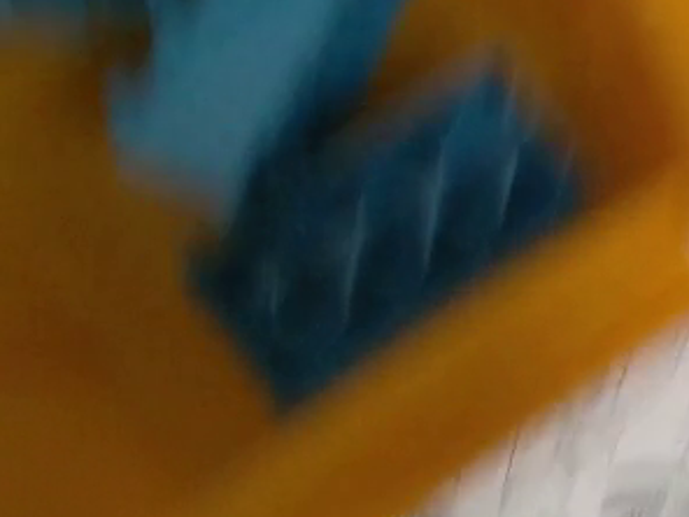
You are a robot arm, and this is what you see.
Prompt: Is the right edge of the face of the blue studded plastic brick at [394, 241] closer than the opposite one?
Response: Yes.

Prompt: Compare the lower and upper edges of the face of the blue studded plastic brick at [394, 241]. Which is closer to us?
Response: The lower edge.

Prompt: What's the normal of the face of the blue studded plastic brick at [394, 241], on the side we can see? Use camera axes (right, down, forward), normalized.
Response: x=-0.22, y=-0.13, z=-0.97

